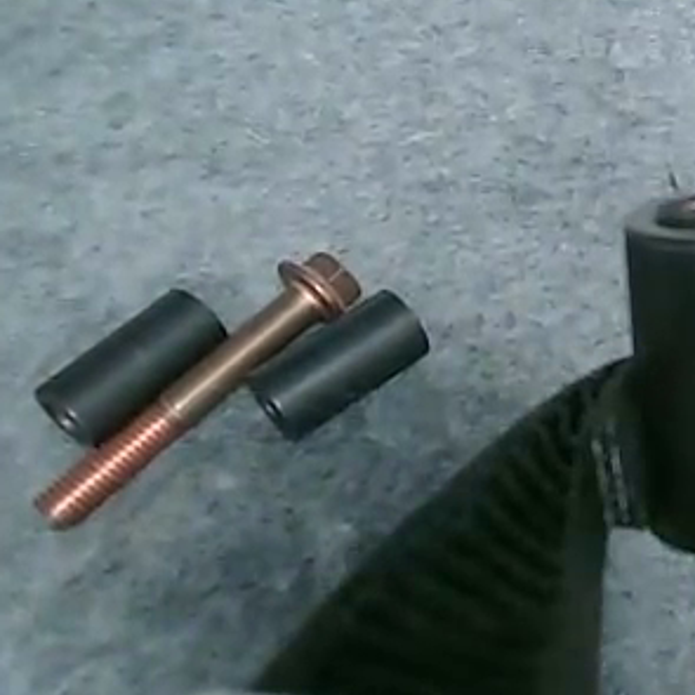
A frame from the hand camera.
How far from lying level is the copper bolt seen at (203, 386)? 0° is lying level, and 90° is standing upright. 6°.
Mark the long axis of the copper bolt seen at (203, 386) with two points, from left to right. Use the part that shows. (48, 523) and (342, 266)
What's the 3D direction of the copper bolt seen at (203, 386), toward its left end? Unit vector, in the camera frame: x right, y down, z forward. [-0.70, 0.69, -0.21]
